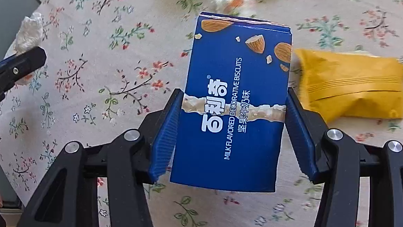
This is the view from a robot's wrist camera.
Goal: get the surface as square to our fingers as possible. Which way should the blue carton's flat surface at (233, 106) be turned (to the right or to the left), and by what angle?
Turn it 4 deg to the left
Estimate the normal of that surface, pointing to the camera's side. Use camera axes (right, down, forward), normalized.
x=-0.09, y=0.02, z=-1.00
